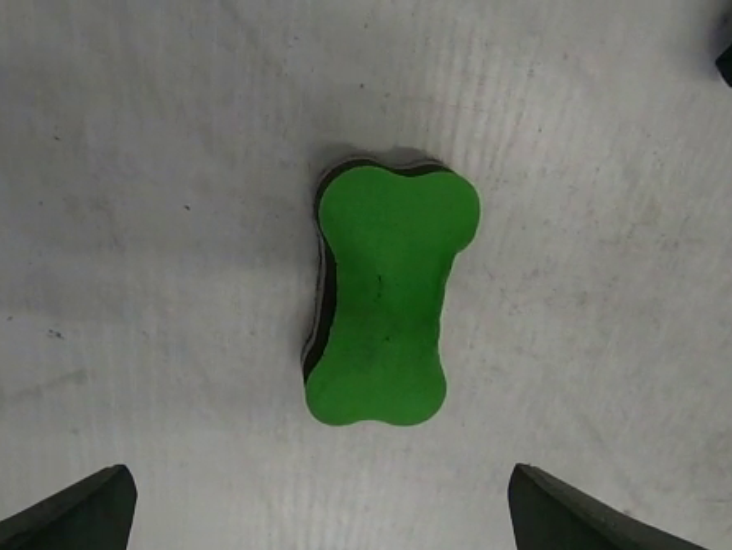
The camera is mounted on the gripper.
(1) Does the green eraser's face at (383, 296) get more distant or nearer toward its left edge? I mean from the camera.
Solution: nearer
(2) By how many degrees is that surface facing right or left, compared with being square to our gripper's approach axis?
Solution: 6° right
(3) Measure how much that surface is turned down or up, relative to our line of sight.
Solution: 22° down
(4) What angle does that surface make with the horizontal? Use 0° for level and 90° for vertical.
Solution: 2°
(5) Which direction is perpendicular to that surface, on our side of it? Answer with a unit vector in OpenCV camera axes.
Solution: (0.14, 0.35, -0.93)
